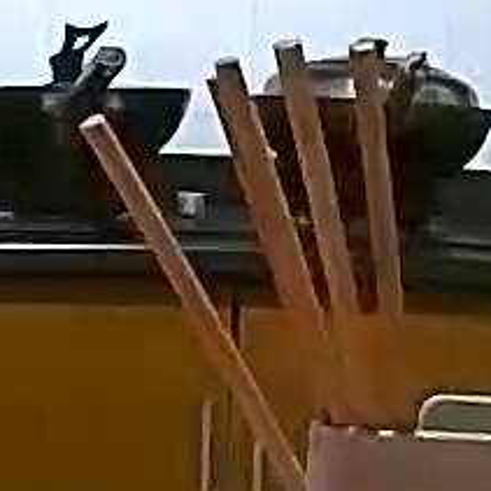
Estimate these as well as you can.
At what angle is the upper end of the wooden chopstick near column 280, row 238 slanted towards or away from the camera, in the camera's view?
24° towards.
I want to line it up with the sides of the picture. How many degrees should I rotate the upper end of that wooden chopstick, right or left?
Turn it 19° right.
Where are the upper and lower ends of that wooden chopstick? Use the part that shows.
column 216, row 63 and column 340, row 416
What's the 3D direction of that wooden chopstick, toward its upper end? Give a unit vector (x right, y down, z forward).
[-0.31, -0.87, -0.39]
